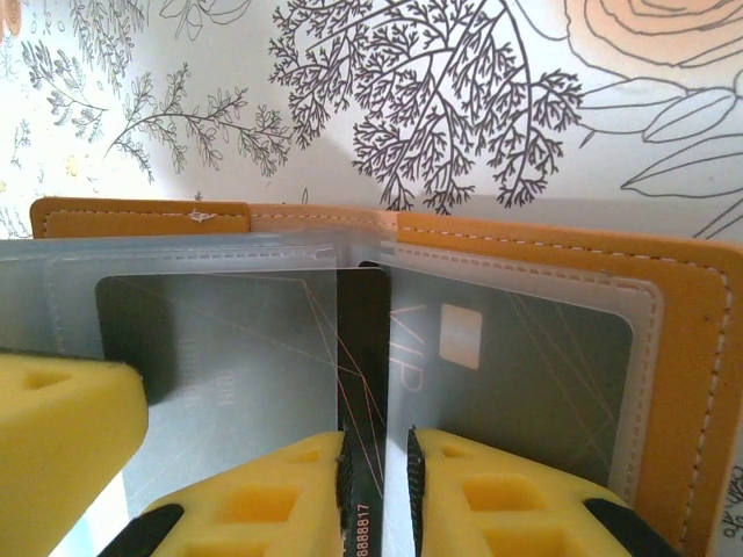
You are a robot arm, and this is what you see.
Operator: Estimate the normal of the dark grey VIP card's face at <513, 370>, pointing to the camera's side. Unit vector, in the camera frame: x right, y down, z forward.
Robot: [-0.70, 0.17, -0.70]
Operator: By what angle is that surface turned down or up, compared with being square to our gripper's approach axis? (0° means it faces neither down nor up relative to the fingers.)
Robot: up by 13°
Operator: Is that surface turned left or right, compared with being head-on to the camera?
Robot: left
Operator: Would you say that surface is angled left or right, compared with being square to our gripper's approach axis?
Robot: left
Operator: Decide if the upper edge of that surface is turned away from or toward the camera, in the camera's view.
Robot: toward the camera
